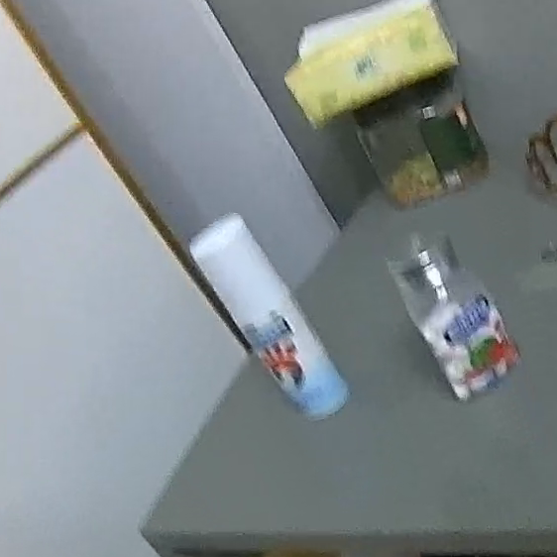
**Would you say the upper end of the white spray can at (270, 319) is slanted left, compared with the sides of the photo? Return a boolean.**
True

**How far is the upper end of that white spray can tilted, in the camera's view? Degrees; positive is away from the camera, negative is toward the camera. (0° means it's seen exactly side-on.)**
-21

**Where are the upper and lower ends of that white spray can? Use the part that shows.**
(210, 224) and (332, 414)

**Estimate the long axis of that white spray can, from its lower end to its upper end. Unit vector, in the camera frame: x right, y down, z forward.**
[-0.50, -0.81, -0.31]

